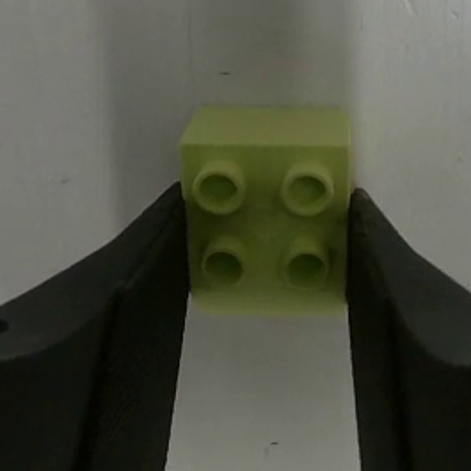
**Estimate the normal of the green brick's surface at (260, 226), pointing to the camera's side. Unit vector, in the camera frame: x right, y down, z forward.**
x=-0.11, y=0.47, z=-0.88

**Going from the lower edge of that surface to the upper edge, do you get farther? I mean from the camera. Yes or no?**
no

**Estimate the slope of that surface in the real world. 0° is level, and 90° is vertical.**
4 degrees

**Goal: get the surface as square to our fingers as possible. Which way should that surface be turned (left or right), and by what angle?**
turn it 2 degrees right

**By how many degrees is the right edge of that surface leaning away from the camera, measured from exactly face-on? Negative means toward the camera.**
-5

